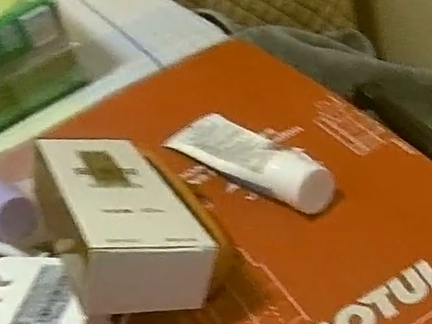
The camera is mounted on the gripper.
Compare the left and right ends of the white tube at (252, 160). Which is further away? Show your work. Ends: right (332, 199); left (172, 123)
Axis, left to right (right, down, forward): [0.51, 0.26, -0.82]
Result: Left
